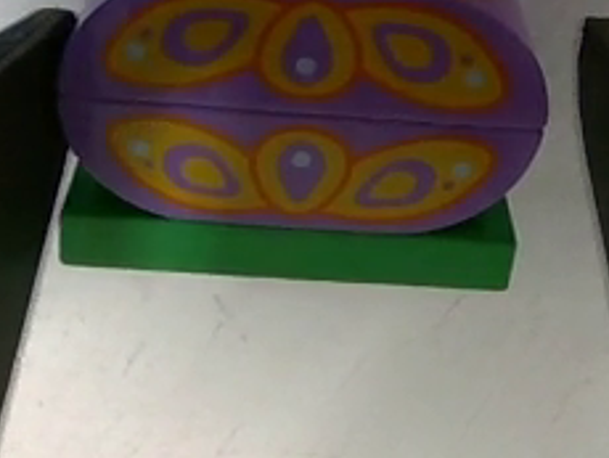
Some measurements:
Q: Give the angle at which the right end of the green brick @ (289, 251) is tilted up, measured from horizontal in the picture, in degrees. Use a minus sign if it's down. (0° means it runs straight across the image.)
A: -3
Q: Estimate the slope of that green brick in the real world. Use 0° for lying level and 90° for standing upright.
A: 1 degree
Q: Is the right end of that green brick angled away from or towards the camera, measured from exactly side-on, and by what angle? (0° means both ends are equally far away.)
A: 1 degree away
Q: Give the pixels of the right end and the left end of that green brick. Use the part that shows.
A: (514, 263) and (59, 237)
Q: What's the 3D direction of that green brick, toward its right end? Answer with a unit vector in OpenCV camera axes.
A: (1.00, 0.06, 0.03)
